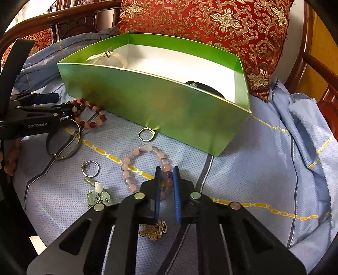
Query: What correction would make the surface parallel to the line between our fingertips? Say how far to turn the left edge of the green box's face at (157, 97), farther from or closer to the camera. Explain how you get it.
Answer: Normal (right, down, forward): [-0.39, 0.72, -0.57]
Line between the fingertips: [1.00, 0.00, 0.01]
Result: Turn it 24 deg closer to the camera
